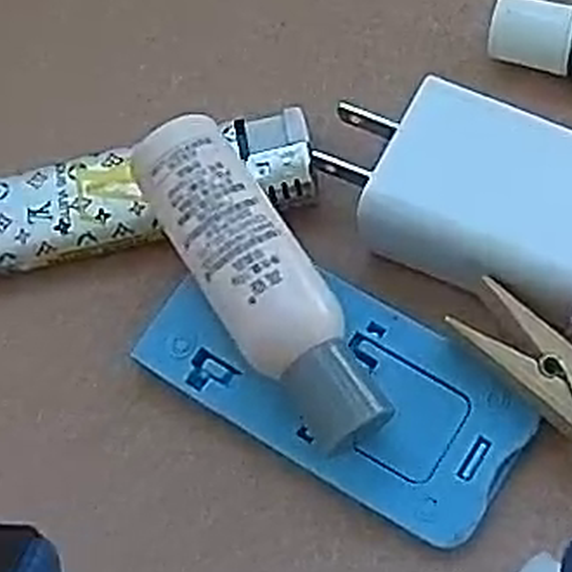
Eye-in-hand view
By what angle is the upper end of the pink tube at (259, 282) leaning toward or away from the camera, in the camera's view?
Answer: 17 deg away from the camera
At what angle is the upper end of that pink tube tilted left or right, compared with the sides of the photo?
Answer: 32 deg left
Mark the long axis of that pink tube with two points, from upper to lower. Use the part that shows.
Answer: (161, 124) and (358, 440)
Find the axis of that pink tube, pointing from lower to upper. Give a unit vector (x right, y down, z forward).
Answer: [-0.51, -0.81, 0.28]
